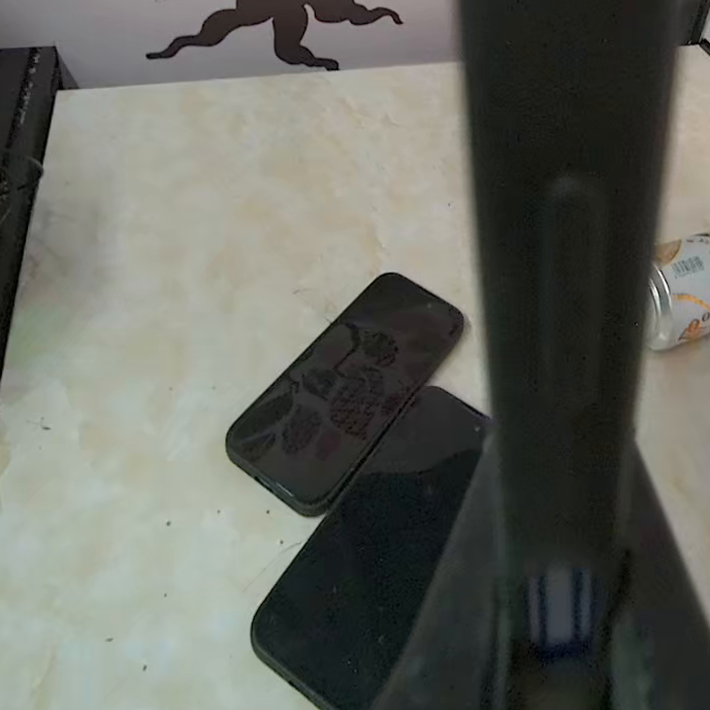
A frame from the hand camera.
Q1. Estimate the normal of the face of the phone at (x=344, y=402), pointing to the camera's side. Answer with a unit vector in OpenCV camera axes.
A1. (0.01, -0.60, -0.80)

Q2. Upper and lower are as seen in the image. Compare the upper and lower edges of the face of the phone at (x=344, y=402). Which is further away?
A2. Upper

